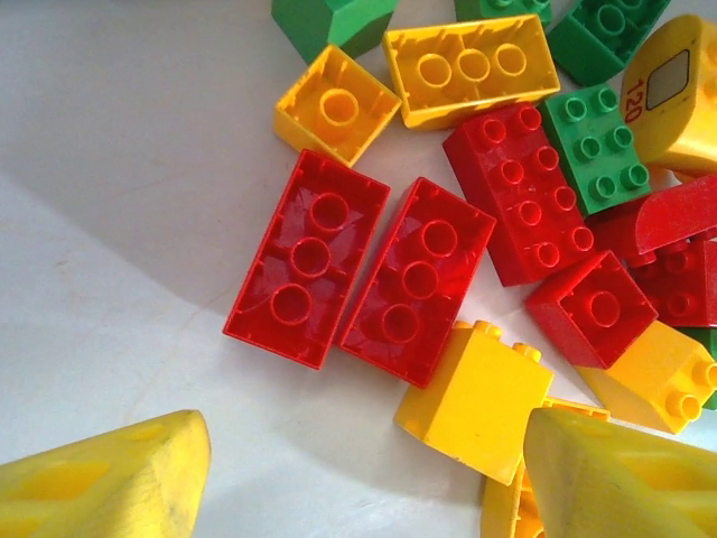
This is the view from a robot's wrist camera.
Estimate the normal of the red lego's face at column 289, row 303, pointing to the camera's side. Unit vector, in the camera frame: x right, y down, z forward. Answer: (0.20, -0.18, -0.96)
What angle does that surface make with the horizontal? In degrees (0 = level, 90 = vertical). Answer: 4 degrees
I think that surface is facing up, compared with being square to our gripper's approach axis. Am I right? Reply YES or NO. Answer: YES
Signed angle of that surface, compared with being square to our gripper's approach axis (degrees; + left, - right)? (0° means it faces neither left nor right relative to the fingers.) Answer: -16
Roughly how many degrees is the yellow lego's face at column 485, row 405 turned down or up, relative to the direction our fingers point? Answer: 32 degrees up
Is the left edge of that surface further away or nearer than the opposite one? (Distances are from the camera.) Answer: Nearer
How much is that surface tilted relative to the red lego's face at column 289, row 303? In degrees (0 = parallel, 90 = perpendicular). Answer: 4 degrees
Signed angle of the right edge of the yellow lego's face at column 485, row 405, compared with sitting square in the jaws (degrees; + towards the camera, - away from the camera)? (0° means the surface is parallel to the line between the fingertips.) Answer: -13
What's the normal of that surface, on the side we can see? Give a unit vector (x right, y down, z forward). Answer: (0.20, -0.11, -0.97)
